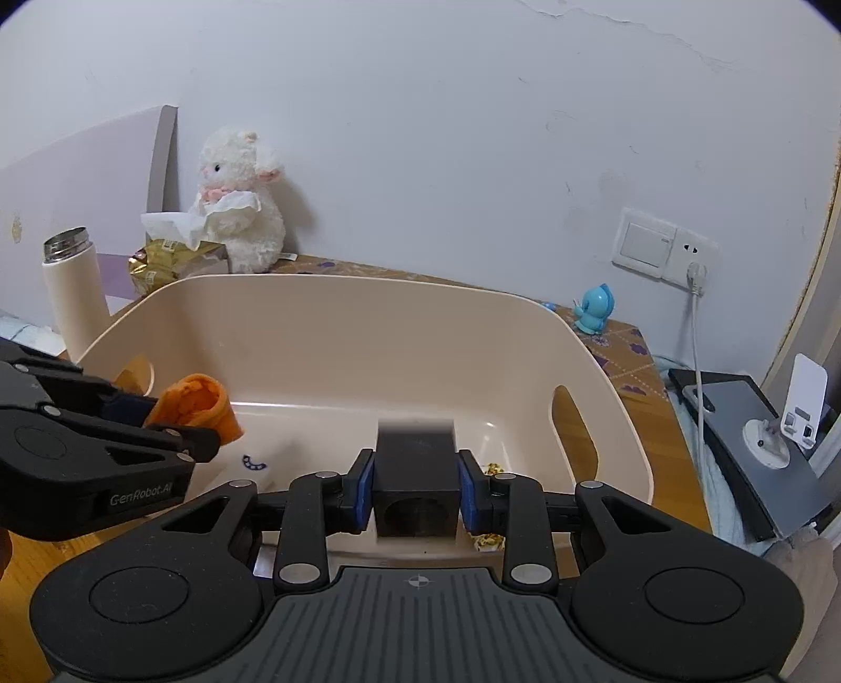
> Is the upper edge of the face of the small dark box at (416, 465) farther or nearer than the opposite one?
Farther
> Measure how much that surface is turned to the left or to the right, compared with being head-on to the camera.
0°
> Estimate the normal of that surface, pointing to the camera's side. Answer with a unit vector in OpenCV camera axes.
x=0.00, y=-0.83, z=-0.56
